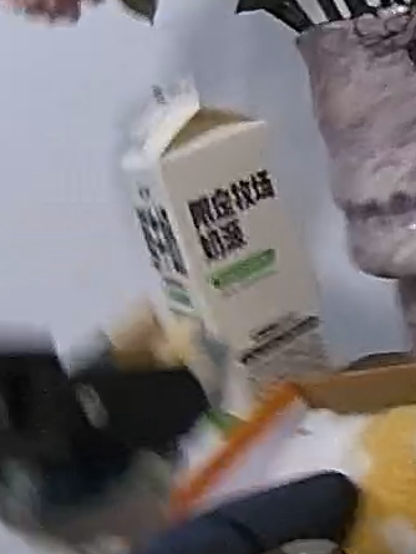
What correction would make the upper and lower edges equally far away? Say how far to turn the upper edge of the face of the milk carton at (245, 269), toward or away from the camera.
turn it 5° away from the camera
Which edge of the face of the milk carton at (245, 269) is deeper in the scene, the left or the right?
right
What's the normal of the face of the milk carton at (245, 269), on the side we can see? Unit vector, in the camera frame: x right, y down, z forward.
x=0.36, y=0.09, z=-0.93
